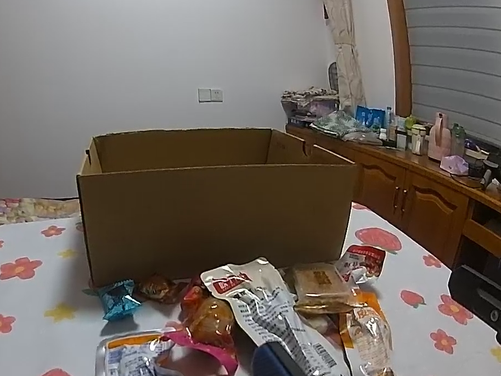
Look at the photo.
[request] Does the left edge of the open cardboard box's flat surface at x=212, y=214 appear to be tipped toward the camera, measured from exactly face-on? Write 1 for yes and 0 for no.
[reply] 1
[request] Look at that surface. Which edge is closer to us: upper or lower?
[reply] upper
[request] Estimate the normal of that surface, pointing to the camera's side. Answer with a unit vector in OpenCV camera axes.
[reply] [0.37, 0.34, -0.86]
